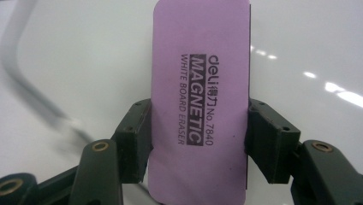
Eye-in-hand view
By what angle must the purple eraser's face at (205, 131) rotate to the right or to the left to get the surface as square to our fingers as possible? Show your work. Normal (right, down, forward): (-0.09, 0.13, -0.99)
Fingers: (-0.01, -0.31, 0.95)
Result: Turn it 6° right
